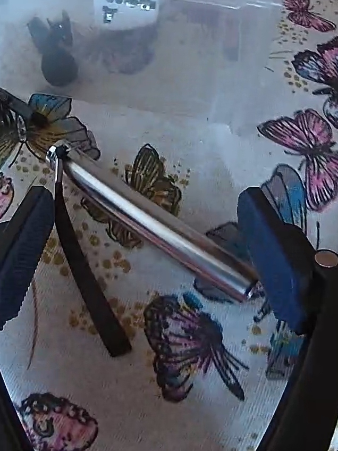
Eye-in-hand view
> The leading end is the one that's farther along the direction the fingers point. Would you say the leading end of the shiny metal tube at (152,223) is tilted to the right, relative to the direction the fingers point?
Nope.
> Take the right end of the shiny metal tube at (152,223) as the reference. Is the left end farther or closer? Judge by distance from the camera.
Farther.
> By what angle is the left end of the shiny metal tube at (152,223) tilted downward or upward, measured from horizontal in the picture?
35° up.
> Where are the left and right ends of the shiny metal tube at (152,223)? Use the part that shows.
(51,147) and (257,291)
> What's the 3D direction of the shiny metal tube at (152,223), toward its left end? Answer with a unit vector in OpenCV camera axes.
x=-0.81, y=-0.56, z=0.18
